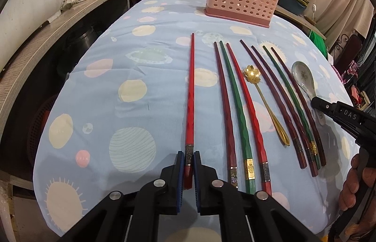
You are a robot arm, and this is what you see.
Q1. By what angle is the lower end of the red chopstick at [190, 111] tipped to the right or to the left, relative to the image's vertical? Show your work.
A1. Ends: lower [187, 189]; upper [192, 33]
Result: 2° left.

